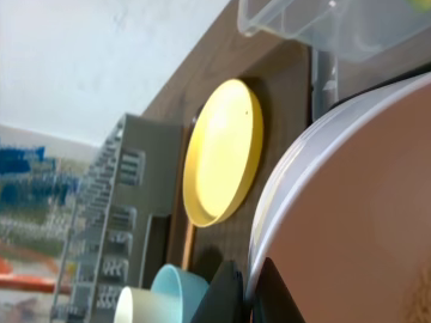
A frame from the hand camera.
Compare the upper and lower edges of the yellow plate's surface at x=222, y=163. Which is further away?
The upper edge.
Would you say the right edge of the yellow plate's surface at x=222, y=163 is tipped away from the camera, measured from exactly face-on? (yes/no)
No.
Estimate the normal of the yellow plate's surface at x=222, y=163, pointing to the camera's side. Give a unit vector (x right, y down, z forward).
x=-0.88, y=-0.22, z=-0.43
